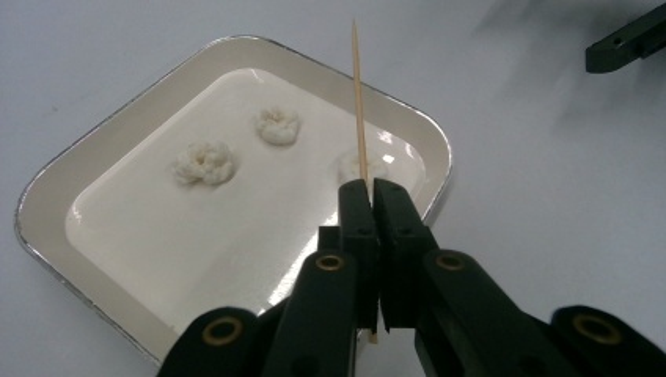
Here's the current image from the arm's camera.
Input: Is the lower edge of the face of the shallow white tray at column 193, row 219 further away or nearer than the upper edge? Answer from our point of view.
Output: nearer
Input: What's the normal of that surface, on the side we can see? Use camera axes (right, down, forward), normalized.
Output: (0.02, -0.49, -0.87)
